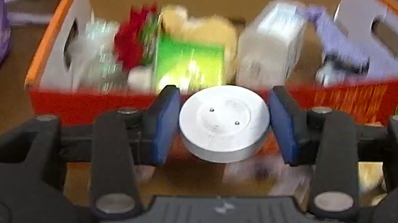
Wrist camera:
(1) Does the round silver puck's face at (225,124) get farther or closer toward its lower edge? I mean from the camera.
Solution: Closer
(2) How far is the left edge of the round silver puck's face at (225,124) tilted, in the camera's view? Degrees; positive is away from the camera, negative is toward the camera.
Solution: 3
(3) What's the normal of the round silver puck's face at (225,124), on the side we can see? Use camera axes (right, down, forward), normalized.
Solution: [-0.10, -0.55, -0.83]
